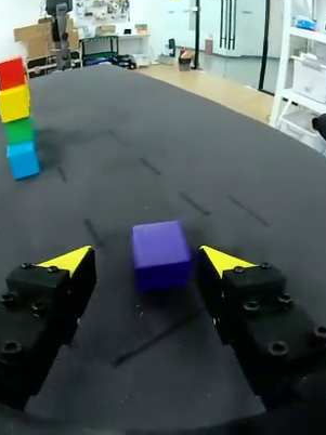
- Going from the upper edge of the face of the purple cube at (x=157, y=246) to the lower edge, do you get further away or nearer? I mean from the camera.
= Nearer
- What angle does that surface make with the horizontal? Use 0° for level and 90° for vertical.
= 1°
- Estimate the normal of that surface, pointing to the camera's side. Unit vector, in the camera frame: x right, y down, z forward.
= [0.03, -0.67, -0.74]
